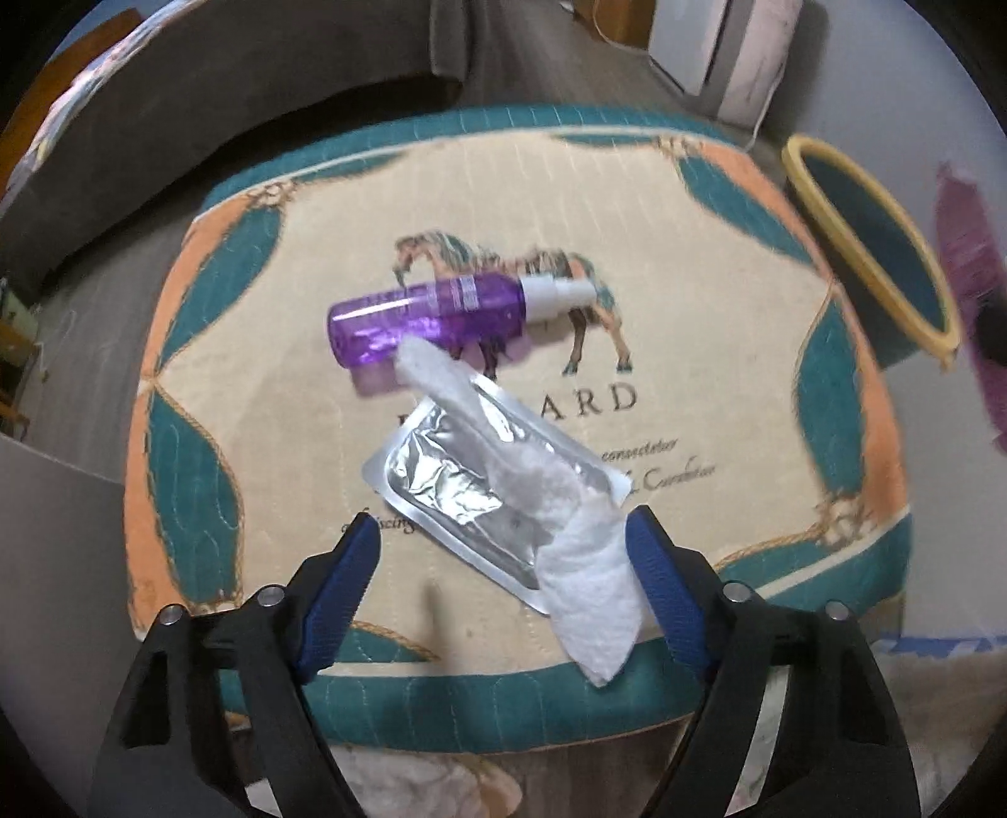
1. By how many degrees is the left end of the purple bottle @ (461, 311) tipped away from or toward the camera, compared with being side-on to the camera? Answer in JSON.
{"direction": "toward", "degrees": 8}
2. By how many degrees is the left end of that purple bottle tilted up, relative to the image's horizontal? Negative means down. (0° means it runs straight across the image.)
-9
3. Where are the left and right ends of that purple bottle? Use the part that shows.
(329, 338) and (596, 293)
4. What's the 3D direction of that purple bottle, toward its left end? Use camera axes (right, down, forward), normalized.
x=-0.96, y=0.20, z=-0.18
